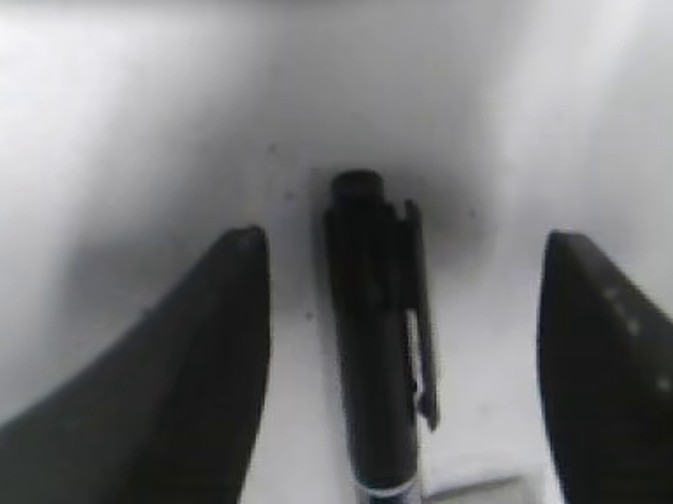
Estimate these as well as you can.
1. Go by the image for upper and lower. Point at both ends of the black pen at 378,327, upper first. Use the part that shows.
361,170 and 397,503
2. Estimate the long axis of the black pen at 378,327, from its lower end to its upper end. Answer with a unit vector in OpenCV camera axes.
(-0.11, -0.88, -0.46)
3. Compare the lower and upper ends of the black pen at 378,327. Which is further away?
The lower end.
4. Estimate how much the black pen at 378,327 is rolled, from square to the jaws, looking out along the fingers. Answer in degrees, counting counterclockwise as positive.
6
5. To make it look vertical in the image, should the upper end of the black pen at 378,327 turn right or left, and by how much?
Turn it 6° right.
